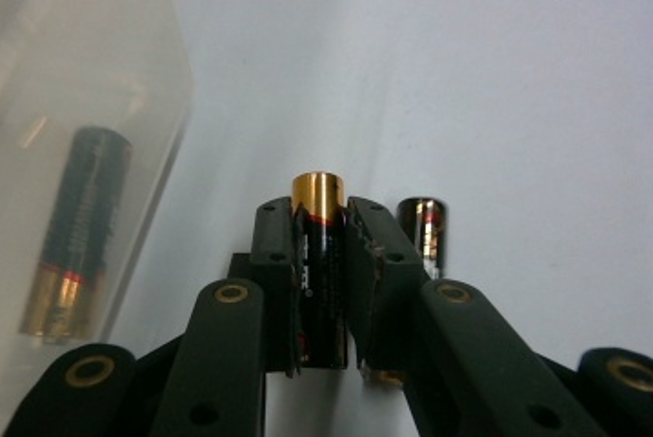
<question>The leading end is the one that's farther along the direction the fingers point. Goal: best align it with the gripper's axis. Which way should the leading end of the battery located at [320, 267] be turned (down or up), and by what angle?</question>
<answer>turn it down by 57 degrees</answer>
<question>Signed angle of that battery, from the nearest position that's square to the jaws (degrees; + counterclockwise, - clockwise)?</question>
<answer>1</answer>
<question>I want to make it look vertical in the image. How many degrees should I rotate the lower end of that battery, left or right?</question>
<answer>turn it left by 3 degrees</answer>
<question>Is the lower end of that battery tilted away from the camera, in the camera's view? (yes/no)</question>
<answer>no</answer>
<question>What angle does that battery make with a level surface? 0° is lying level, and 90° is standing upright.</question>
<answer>6 degrees</answer>
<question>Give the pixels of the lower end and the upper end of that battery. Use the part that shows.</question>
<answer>[325, 368] and [315, 172]</answer>
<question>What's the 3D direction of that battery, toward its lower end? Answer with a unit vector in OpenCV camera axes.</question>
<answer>x=0.05, y=0.96, z=-0.26</answer>
